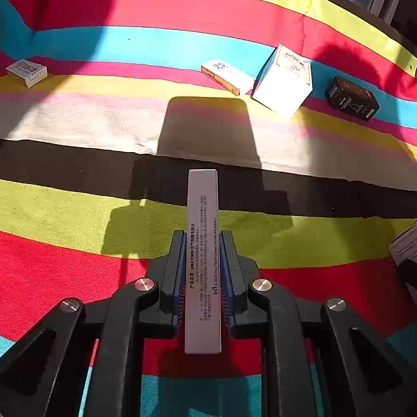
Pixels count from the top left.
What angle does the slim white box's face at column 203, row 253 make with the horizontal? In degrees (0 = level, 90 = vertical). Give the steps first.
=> Normal (right, down, forward): [-0.04, -0.43, -0.90]
Up: [0.20, -0.55, -0.81]
Result: 16°
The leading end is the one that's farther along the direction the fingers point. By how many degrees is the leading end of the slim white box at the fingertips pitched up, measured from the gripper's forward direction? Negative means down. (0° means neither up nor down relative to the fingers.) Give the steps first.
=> Ends: upper column 202, row 169; lower column 202, row 353
Axis, lower to upper (right, down, forward): [-0.01, -0.90, 0.44]
Fingers: [-0.04, -0.40, 0.92]
Result: 41
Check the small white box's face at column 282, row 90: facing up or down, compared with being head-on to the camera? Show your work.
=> Normal (right, down, forward): [-0.38, 0.71, -0.60]
Result: down
